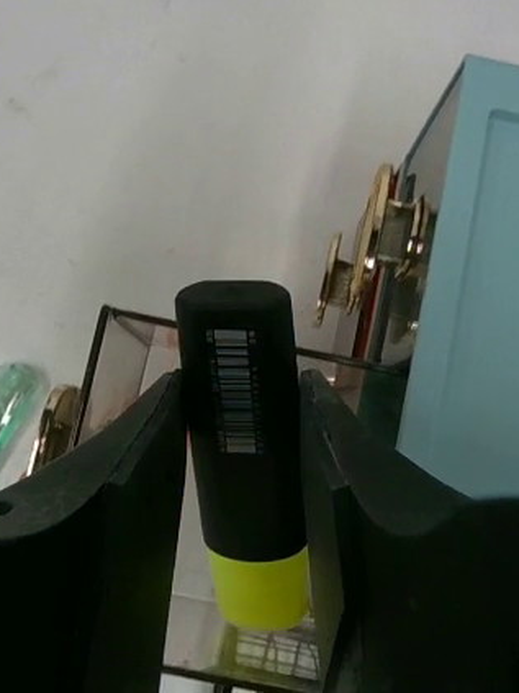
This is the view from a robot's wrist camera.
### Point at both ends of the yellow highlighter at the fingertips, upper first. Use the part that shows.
column 226, row 279 and column 266, row 631

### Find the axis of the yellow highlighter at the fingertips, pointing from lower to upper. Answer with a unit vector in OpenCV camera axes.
x=-0.08, y=-0.88, z=-0.47

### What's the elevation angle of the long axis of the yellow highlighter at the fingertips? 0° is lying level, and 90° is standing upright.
35°

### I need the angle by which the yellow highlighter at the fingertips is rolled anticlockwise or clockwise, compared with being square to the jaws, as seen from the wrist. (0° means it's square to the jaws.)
4° anticlockwise

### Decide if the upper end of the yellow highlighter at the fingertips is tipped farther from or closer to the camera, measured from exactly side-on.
closer to the camera

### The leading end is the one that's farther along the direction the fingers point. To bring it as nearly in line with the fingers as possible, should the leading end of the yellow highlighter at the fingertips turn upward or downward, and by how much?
turn it 65° downward

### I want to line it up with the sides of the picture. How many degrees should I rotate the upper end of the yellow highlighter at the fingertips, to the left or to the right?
turn it 6° to the right

